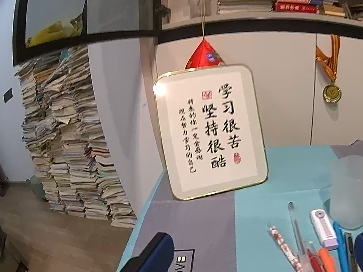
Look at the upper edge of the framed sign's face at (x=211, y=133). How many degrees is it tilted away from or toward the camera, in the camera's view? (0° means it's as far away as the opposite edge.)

5° away from the camera

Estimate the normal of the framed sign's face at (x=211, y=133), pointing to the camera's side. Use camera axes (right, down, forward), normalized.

[-0.07, -0.07, -1.00]

